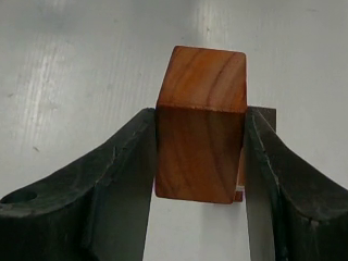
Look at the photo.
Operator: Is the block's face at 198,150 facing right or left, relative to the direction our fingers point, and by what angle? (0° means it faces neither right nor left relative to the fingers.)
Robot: left by 2°
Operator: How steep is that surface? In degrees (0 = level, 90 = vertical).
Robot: 47°
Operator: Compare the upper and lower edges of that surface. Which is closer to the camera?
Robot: upper
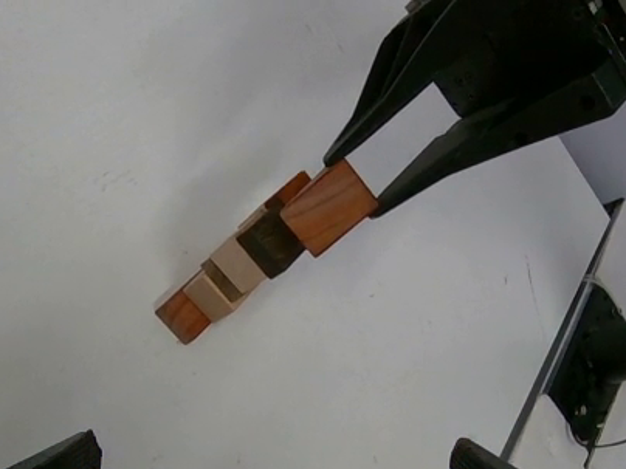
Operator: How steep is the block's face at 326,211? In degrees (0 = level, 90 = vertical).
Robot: 44°
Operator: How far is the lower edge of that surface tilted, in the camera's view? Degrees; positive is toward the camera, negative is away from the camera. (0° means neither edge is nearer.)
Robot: -4
